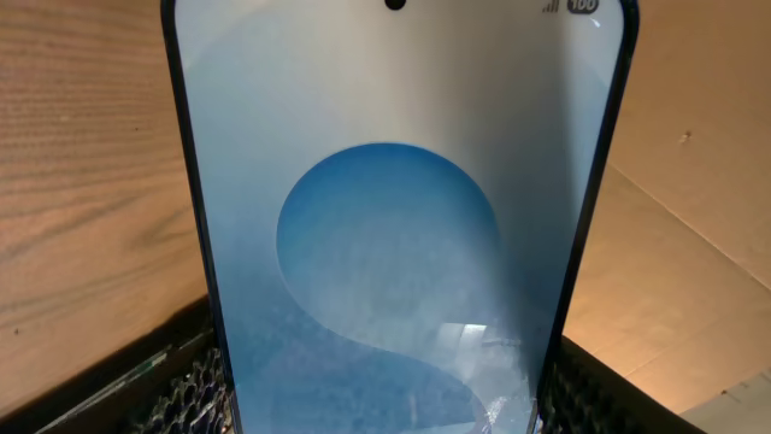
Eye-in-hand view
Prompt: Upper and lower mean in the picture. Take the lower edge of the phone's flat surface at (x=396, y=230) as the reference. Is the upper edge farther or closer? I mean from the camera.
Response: Closer

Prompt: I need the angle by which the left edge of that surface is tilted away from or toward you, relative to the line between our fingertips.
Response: Away from me by 2°

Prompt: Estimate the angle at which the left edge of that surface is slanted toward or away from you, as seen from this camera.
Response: Away from me by 1°

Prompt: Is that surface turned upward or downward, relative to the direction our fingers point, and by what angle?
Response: Upward by 7°

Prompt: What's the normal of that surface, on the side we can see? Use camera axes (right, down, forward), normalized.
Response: (-0.04, 0.33, -0.94)

